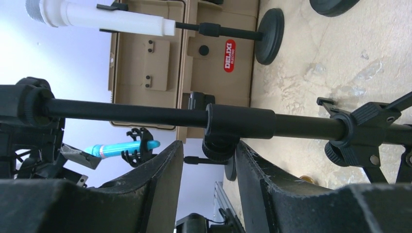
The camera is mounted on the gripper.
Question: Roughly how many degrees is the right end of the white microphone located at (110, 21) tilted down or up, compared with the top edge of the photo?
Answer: Down by 5 deg

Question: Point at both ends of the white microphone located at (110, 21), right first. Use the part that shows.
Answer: (174, 26) and (27, 13)

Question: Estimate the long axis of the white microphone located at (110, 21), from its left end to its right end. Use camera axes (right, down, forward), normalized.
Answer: (1.00, 0.06, 0.08)

